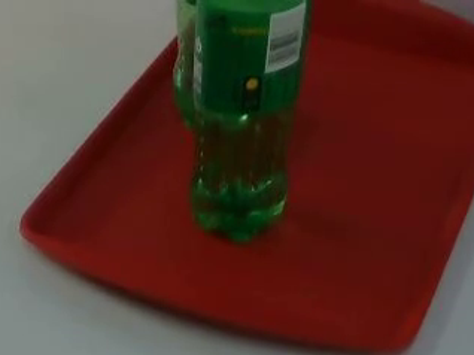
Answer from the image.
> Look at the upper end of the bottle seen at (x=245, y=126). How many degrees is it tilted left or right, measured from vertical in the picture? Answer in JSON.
{"direction": "right", "degrees": 4}
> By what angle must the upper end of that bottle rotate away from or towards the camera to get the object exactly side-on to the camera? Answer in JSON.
{"turn": "away", "degrees": 38}
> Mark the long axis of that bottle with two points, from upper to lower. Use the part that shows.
(x=255, y=0) and (x=236, y=242)
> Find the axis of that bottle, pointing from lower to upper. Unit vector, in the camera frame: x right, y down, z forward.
[0.04, -0.76, -0.65]
